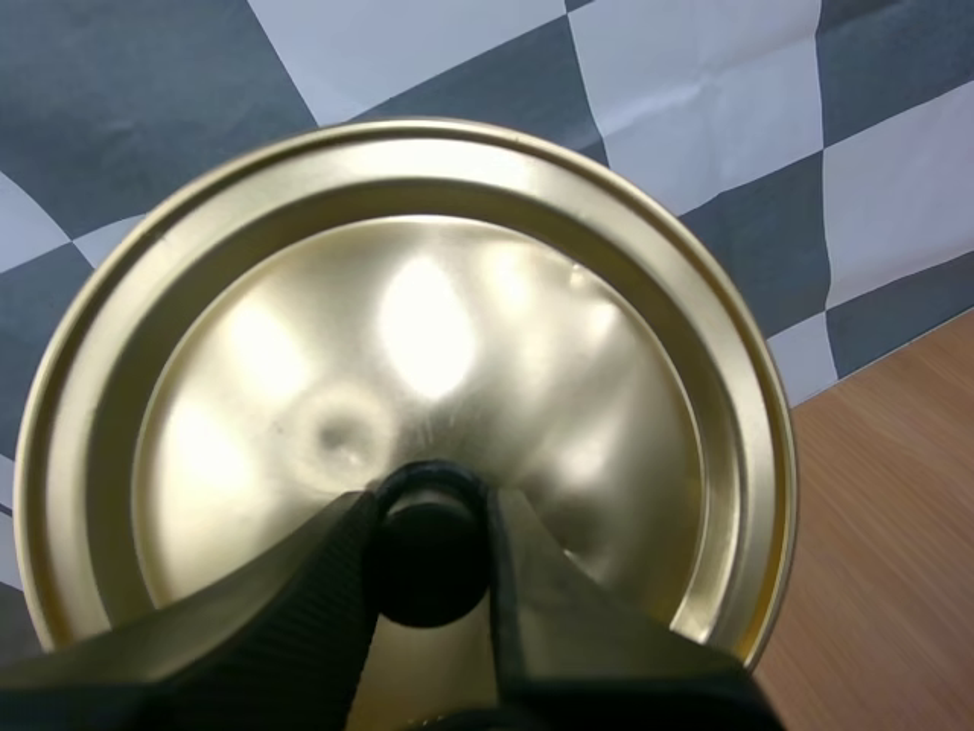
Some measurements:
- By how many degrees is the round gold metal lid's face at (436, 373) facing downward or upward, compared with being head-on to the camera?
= 0°
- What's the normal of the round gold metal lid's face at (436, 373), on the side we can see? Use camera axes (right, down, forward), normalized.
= [0.05, -0.02, -1.00]
